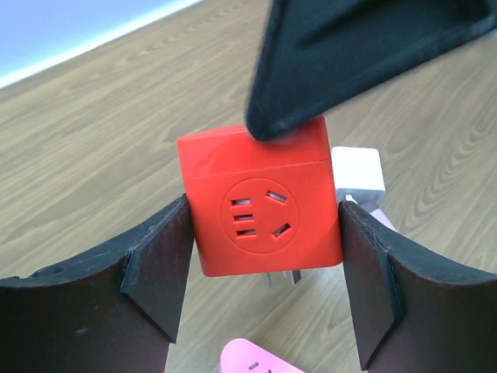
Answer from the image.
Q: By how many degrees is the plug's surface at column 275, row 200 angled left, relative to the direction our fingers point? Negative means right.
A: 7
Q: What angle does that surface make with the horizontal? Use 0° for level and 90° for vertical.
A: 47°.
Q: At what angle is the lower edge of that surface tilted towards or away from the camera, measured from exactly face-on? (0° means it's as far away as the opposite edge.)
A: Away from the camera by 15°.
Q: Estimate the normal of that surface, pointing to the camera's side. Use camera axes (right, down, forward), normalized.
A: [-0.19, 0.22, -0.96]
